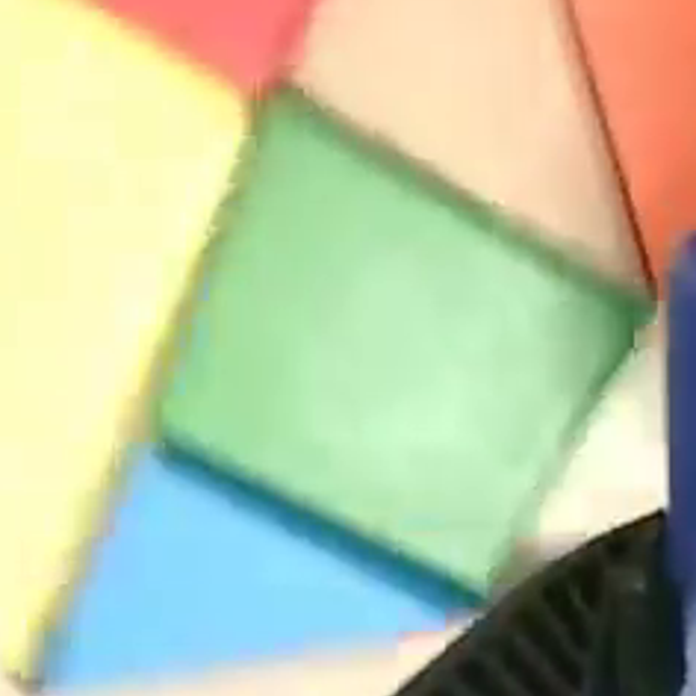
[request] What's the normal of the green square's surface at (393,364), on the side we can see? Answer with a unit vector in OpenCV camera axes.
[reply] (-0.35, 0.47, -0.81)
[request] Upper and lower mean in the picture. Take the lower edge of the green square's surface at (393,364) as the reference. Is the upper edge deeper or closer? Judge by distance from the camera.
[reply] Closer.
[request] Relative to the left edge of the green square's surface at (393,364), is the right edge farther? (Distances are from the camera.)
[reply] No.
